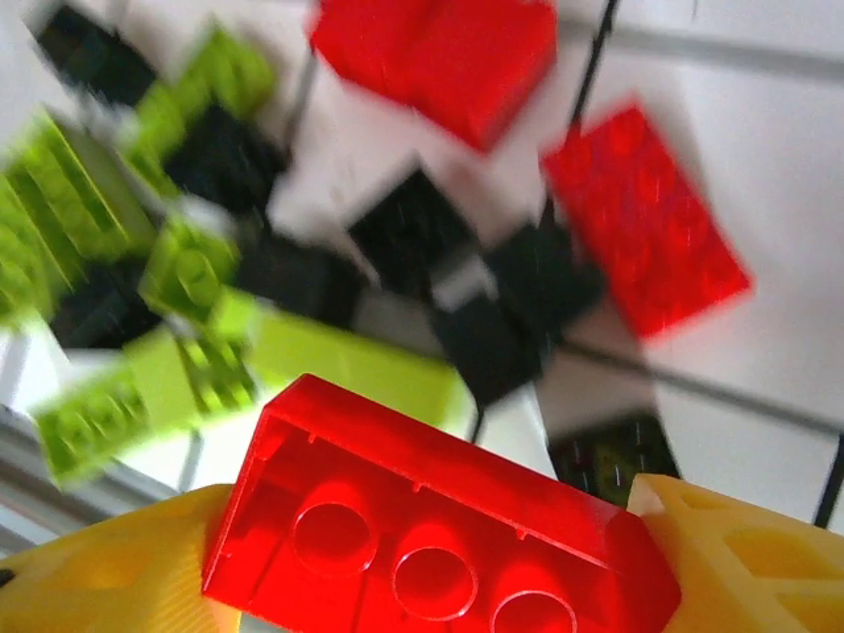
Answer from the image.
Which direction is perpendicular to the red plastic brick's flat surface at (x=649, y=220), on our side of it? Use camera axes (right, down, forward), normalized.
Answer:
[-0.25, -0.04, -0.97]
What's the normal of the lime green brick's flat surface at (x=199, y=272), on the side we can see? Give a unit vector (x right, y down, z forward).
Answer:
[-0.24, 0.02, -0.97]
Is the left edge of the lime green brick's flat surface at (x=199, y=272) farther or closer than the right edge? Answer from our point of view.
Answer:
farther
